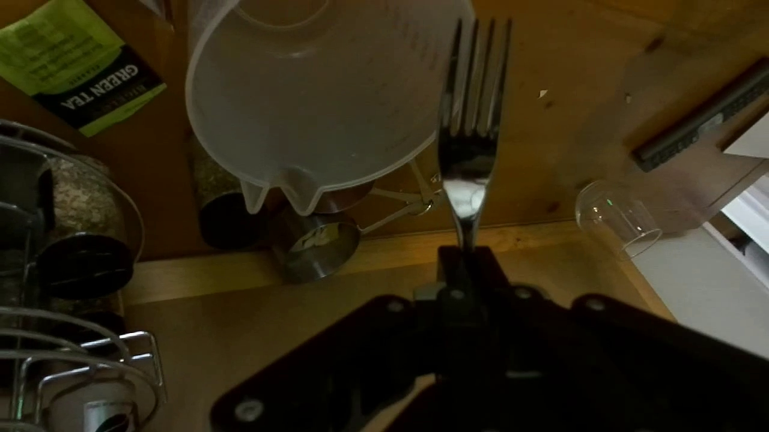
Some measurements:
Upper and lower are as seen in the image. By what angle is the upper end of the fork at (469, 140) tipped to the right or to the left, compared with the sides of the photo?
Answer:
4 degrees right
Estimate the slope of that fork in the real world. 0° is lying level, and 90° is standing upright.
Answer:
42 degrees
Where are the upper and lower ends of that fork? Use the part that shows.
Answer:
(477, 19) and (462, 250)
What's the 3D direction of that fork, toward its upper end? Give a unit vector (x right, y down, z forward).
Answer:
x=0.05, y=-1.00, z=-0.08
